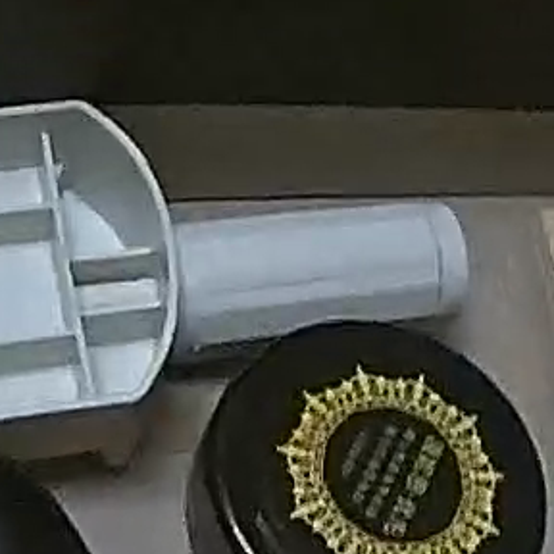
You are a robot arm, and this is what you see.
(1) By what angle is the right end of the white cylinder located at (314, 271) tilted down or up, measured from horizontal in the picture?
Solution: 7 deg up.
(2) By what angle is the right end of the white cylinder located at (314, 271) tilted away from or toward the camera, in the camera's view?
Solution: 21 deg away.
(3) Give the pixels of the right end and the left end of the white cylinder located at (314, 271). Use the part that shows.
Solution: (467, 253) and (162, 290)
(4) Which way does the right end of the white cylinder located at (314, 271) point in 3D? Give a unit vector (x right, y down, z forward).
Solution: (0.94, -0.11, 0.33)
